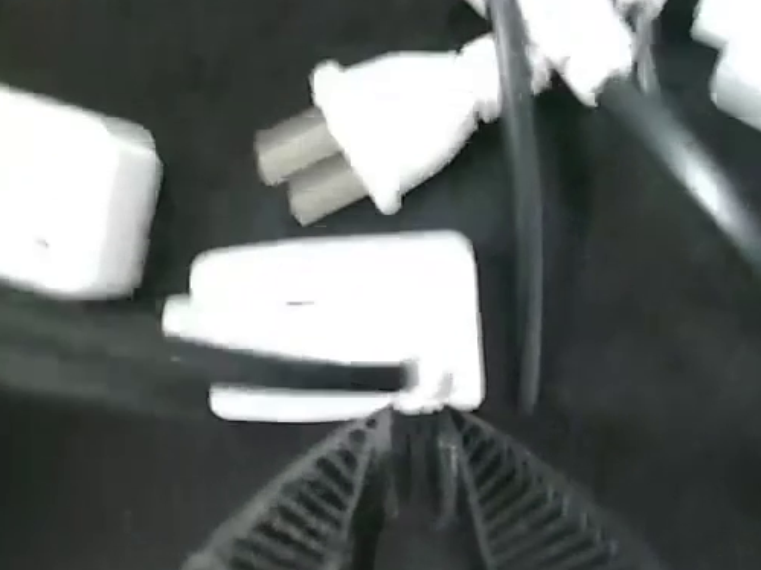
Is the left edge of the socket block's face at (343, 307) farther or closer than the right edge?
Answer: Farther
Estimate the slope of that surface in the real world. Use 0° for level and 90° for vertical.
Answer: 6 degrees
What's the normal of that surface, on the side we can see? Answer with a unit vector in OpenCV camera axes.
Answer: x=-0.22, y=-0.02, z=-0.97
